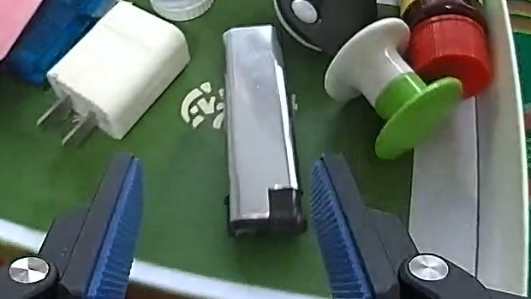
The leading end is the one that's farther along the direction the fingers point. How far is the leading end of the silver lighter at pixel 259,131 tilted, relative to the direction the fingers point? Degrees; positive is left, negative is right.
2
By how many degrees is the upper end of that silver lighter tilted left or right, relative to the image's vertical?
Left by 4 degrees
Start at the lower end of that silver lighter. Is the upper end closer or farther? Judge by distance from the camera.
Farther
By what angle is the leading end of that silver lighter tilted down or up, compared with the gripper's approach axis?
Up by 34 degrees
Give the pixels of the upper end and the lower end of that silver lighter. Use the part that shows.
251,25 and 267,236
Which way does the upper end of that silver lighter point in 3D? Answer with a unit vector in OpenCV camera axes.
[-0.07, -0.87, 0.49]
